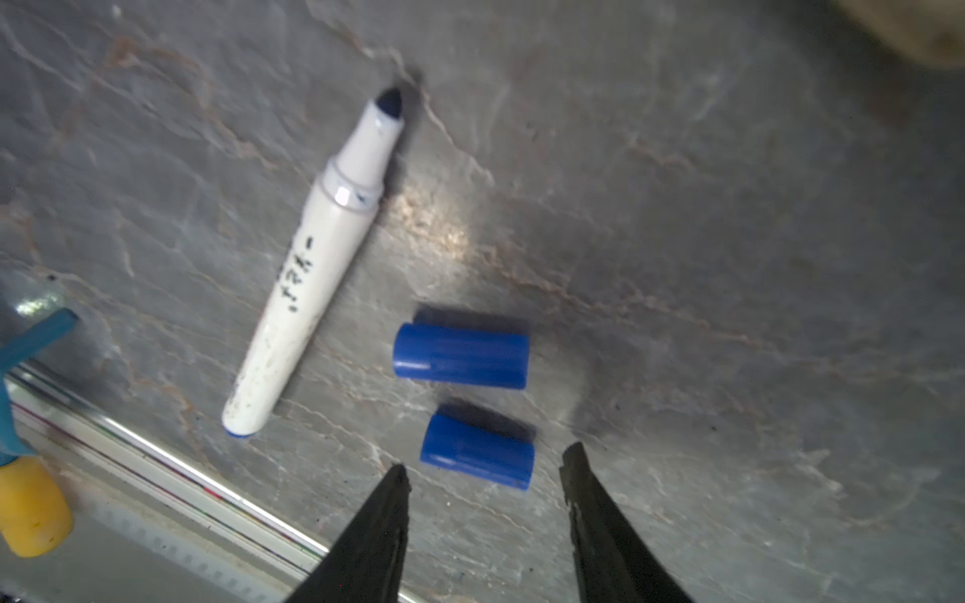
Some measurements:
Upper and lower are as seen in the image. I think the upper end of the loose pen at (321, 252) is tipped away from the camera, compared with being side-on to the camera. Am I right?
Nope.
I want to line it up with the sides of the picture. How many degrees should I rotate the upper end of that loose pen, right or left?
Turn it 25° left.
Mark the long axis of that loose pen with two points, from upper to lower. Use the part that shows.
(398, 86) and (234, 436)
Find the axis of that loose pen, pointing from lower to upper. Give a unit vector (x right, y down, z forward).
[0.58, -0.65, -0.49]
